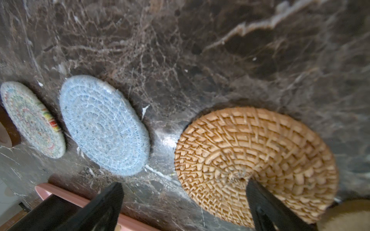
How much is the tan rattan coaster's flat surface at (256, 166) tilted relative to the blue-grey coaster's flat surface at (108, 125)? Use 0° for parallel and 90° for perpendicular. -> 2 degrees
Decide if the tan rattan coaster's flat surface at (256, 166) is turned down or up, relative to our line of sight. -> down
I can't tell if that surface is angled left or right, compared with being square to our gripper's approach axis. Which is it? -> left
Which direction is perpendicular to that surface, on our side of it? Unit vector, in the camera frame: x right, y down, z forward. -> (-0.33, 0.39, -0.86)
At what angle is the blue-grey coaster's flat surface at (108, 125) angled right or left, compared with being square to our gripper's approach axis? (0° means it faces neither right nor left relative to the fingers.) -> left by 19 degrees
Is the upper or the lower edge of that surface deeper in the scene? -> lower
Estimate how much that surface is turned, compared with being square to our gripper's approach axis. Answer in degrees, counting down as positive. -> 0
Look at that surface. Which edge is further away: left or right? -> left
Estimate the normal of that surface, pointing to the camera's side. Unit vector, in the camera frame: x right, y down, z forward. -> (-0.33, 0.42, -0.85)
